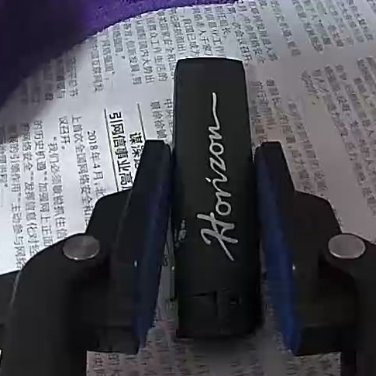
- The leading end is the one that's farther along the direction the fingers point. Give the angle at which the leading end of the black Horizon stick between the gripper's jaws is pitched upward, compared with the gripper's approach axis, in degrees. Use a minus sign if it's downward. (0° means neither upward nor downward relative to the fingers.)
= 36
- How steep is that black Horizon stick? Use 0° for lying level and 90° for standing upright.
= 1 deg
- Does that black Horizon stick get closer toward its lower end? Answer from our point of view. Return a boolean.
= true
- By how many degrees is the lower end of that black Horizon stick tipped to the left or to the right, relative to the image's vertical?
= 4 deg right
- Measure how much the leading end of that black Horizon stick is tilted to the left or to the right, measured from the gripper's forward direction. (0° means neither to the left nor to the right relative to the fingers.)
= 4 deg left
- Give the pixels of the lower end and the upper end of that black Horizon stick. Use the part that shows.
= [225, 340] and [207, 57]
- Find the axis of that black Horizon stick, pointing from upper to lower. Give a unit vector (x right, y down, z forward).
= [0.03, 0.94, -0.35]
